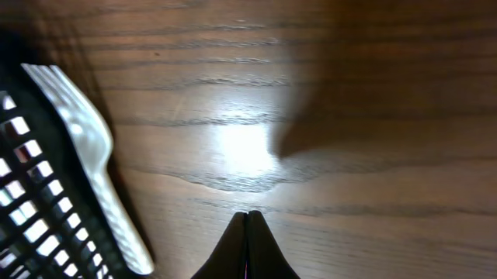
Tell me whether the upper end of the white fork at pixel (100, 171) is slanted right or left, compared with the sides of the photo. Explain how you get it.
Ends: upper (54, 59); lower (143, 277)
Result: left
